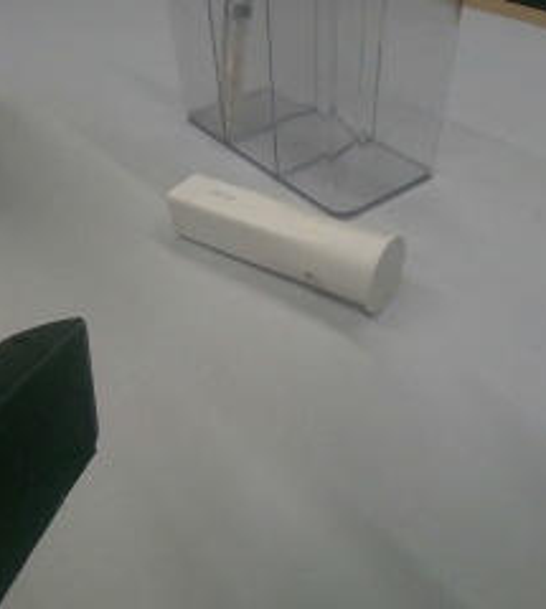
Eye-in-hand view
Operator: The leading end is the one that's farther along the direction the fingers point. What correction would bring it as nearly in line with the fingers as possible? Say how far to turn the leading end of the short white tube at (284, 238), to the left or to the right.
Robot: Turn it to the right by 55 degrees.
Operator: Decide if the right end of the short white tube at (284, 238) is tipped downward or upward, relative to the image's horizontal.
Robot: Downward.
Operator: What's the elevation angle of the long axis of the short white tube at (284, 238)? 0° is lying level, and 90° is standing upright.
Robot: 3 degrees.
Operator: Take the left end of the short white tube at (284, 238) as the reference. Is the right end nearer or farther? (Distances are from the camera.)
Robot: Nearer.
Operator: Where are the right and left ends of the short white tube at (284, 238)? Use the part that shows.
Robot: (398, 283) and (169, 193)
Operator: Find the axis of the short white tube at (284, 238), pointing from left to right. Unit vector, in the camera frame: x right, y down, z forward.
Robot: (0.79, 0.37, -0.49)
